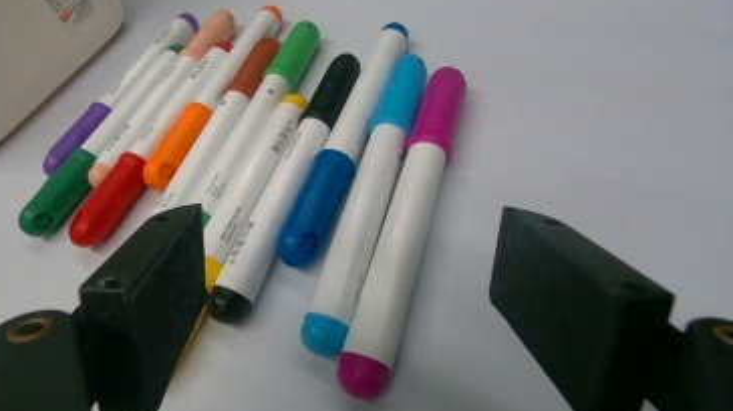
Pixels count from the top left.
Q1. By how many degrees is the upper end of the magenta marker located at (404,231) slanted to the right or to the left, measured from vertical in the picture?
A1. right by 17 degrees

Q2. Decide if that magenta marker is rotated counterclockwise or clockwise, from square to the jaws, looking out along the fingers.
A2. CW

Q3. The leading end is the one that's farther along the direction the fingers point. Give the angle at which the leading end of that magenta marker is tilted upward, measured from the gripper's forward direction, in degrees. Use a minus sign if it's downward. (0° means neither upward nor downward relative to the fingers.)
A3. 43

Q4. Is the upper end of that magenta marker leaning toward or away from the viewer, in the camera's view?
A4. away

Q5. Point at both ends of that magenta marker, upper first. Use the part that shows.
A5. (453,68) and (353,395)

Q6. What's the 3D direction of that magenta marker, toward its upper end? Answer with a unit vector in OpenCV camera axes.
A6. [0.30, -0.82, 0.49]

